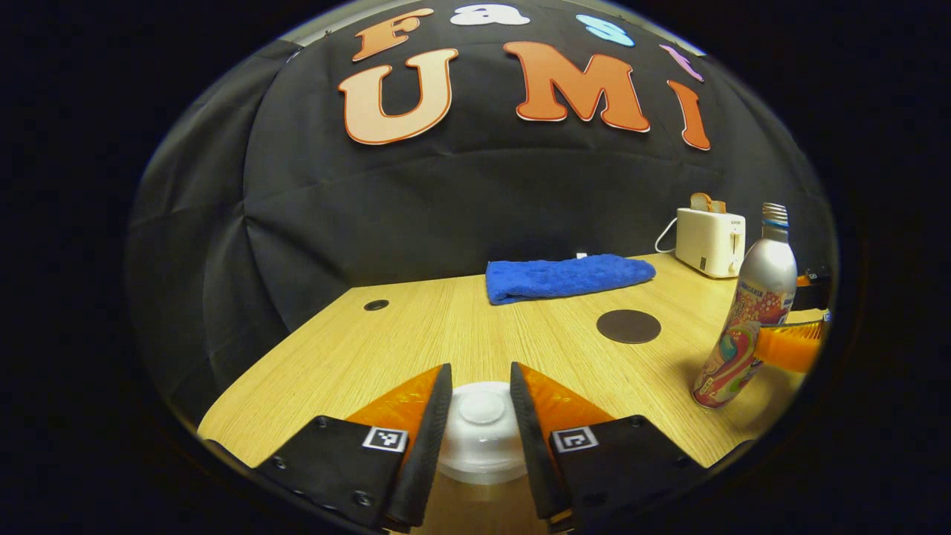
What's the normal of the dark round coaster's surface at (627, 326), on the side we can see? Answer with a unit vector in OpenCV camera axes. x=-0.16, y=-0.95, z=-0.28
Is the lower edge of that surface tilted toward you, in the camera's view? yes
